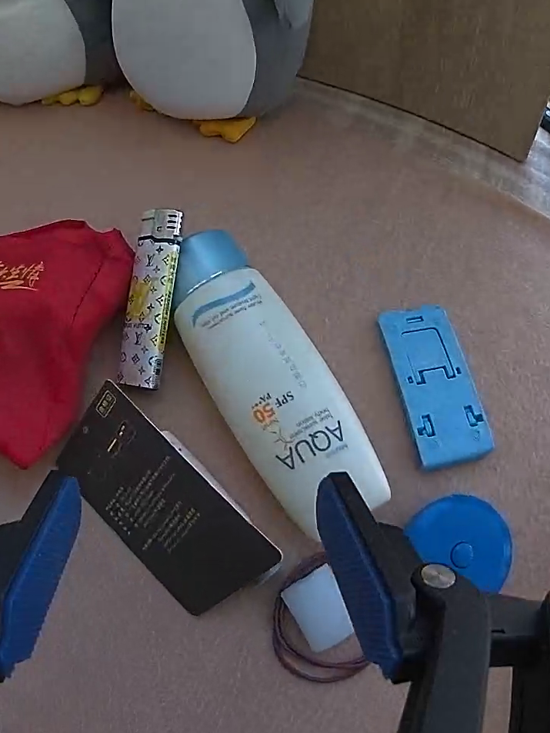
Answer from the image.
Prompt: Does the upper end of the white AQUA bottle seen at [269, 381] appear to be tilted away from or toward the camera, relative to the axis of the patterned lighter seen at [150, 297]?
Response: away

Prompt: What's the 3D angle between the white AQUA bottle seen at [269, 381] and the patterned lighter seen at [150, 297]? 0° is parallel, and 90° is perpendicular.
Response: 42°

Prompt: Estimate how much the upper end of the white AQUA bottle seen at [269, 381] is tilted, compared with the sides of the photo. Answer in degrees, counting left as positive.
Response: 33

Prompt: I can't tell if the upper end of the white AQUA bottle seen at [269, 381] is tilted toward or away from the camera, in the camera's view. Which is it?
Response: away

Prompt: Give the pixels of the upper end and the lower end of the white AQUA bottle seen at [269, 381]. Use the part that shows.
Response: [178, 243] and [356, 520]

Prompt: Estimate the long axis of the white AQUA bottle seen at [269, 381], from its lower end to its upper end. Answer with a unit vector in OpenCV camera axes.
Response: (-0.52, -0.80, 0.31)

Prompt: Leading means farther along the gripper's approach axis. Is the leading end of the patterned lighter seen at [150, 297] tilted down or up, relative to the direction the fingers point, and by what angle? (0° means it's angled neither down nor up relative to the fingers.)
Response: 72° up

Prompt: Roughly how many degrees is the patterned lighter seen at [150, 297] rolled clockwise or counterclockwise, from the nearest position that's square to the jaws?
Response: 8° clockwise

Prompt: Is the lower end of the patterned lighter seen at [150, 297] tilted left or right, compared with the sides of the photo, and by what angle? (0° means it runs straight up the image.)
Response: 9° left

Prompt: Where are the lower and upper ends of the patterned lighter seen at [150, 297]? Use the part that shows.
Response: [137, 388] and [165, 207]

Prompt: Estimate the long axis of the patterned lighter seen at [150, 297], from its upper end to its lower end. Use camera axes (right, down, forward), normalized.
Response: (-0.12, 0.99, -0.06)

